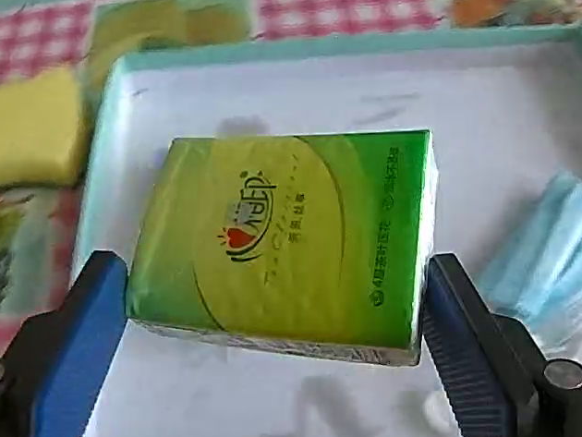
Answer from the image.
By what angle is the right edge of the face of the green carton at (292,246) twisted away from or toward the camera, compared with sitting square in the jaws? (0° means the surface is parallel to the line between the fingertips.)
toward by 20°
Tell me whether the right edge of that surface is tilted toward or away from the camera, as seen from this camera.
toward
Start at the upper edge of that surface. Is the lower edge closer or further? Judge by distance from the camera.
closer
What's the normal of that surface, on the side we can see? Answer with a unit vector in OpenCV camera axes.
x=-0.31, y=-0.36, z=-0.88
